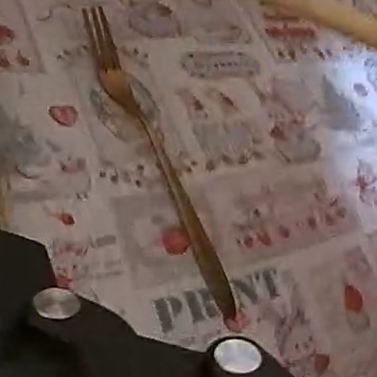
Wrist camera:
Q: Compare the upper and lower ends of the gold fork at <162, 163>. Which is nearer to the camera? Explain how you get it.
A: Ends: upper <80, 12>; lower <235, 316>
Axis, lower to upper (right, down, forward): (-0.46, -0.85, 0.26)
Result: Lower.
